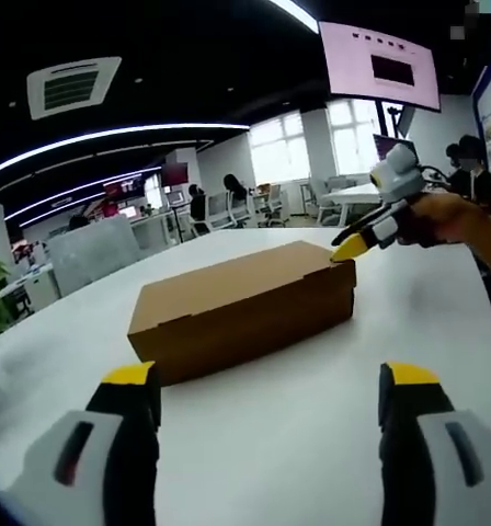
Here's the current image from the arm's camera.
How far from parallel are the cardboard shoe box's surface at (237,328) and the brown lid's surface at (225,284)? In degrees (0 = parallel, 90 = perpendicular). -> 87 degrees
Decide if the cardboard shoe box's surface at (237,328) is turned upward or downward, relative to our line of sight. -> down
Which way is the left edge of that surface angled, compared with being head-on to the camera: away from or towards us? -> towards
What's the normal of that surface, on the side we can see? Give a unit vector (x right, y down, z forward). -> [0.29, 0.30, -0.91]
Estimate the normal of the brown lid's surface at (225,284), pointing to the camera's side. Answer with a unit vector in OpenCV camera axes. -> [-0.21, -0.93, -0.32]
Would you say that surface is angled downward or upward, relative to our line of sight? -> up
